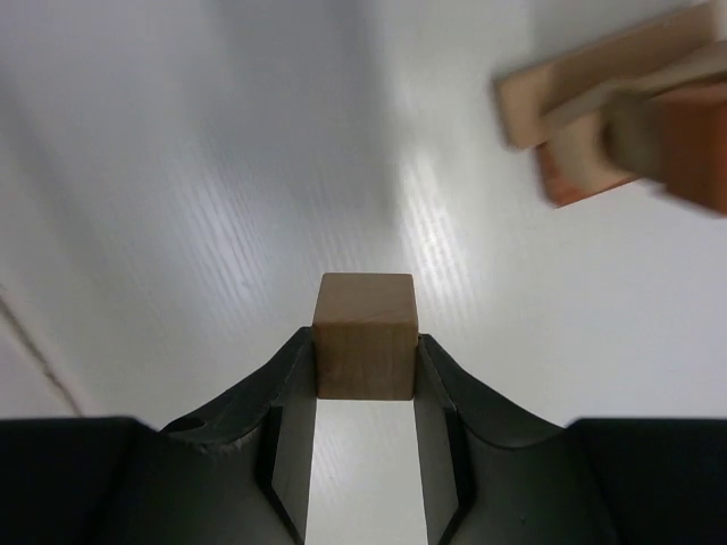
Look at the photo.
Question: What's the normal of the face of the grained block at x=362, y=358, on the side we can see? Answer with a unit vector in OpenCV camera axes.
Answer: (-0.03, 0.39, -0.92)

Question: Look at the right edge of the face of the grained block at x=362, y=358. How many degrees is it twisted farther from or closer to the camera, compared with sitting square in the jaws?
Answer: closer to the camera by 1 deg

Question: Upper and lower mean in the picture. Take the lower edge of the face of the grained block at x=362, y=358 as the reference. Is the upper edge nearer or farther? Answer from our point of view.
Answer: nearer

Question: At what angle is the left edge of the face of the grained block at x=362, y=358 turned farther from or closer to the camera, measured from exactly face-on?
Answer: farther from the camera by 2 deg

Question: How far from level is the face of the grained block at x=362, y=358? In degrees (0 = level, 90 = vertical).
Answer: 3 deg

